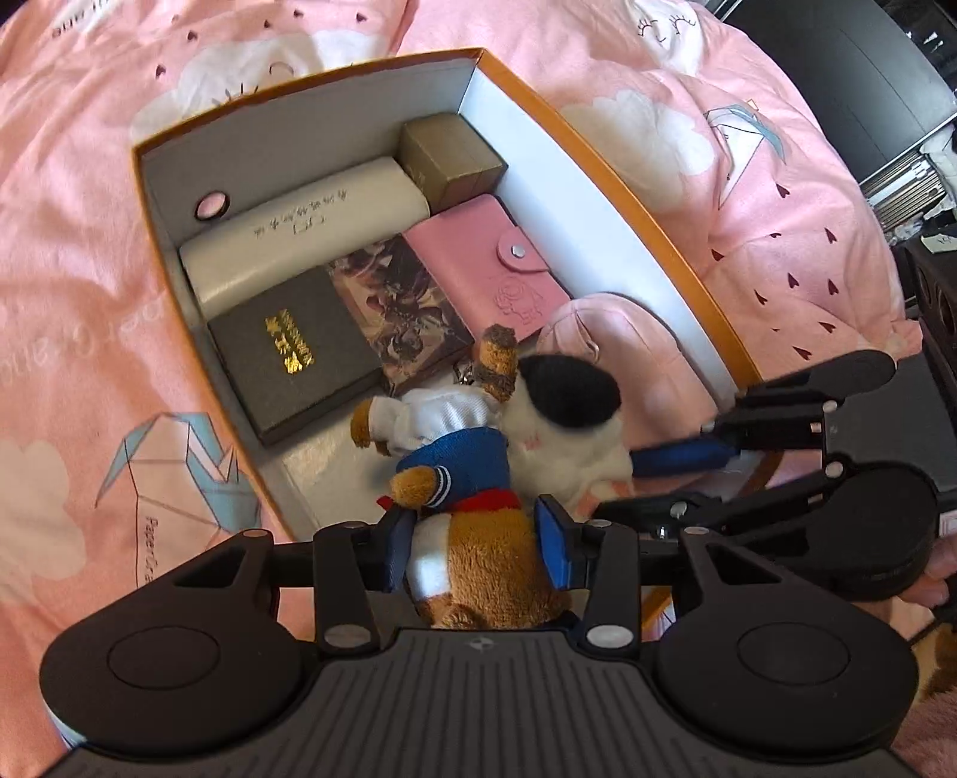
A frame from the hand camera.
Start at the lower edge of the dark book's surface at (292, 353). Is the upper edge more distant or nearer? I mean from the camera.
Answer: More distant
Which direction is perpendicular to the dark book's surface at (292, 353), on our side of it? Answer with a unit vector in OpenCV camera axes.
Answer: x=0.30, y=-0.30, z=-0.90
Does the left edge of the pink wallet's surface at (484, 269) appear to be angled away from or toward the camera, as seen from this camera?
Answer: Toward
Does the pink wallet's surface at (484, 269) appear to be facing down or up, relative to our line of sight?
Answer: Up
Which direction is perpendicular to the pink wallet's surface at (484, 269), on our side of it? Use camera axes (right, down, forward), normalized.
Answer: x=0.22, y=-0.22, z=-0.95
